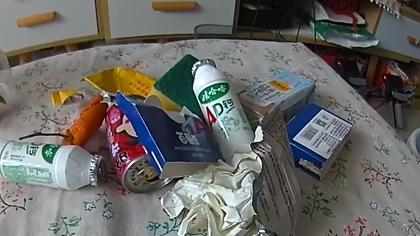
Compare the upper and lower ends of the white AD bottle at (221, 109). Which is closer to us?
Lower.
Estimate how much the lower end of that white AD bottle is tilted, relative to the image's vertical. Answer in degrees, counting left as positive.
-23
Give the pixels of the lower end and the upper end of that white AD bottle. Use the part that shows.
(242, 159) and (200, 60)
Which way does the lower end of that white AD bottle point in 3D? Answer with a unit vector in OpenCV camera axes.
[0.33, 0.83, -0.46]
